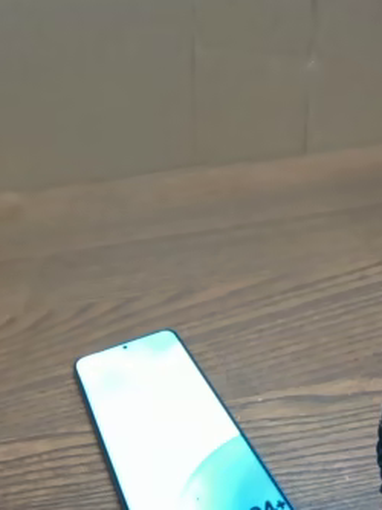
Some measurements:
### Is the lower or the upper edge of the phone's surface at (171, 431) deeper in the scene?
The upper edge.

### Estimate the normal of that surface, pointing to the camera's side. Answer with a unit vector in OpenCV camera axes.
[-0.04, -0.85, -0.53]

